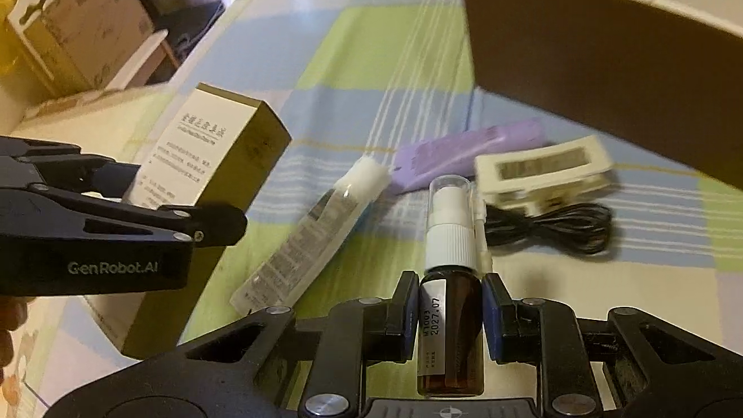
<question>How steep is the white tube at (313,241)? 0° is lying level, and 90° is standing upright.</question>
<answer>10 degrees</answer>
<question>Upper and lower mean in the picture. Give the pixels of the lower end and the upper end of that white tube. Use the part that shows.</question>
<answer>(245,319) and (383,164)</answer>
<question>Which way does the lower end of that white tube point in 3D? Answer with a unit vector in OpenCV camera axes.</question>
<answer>x=-0.67, y=0.74, z=-0.06</answer>
